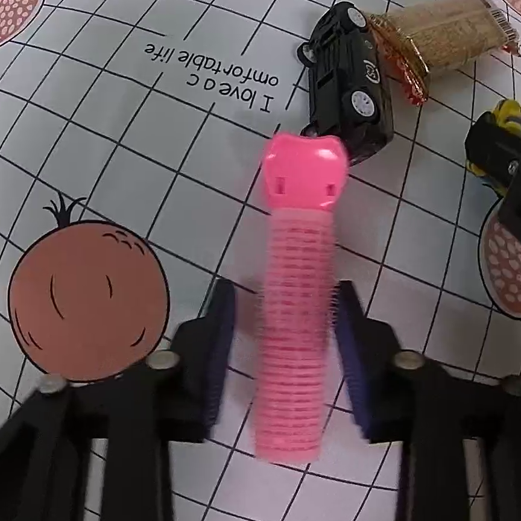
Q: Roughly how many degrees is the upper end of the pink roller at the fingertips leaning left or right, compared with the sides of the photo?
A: Right by 3°
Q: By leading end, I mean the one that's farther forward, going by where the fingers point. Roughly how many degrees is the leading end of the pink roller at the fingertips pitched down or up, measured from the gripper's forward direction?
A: Up by 60°
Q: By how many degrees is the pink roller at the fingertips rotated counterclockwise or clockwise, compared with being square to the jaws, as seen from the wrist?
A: Clockwise by 3°
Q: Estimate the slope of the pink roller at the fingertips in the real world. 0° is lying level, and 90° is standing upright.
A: 3°
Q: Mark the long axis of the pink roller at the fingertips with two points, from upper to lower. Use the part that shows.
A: (304, 133) and (287, 462)
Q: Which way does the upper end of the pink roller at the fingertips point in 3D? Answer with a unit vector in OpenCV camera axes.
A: (0.06, -0.99, 0.08)
